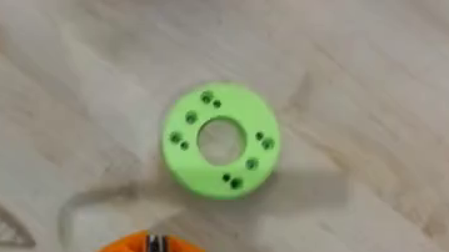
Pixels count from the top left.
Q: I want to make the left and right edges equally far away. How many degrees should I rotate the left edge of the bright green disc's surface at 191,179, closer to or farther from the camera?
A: Turn it 4° farther from the camera.
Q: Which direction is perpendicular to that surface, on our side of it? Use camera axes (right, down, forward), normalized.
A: (0.14, -0.12, -0.98)
